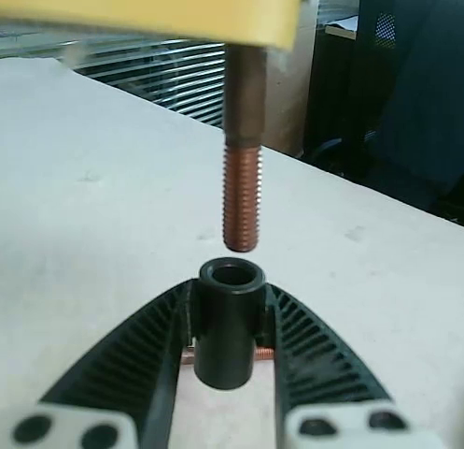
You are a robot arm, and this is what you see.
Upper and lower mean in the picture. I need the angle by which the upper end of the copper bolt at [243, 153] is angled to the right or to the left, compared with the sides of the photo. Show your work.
Ends: upper [247, 45]; lower [239, 251]
Result: 2 degrees to the right.

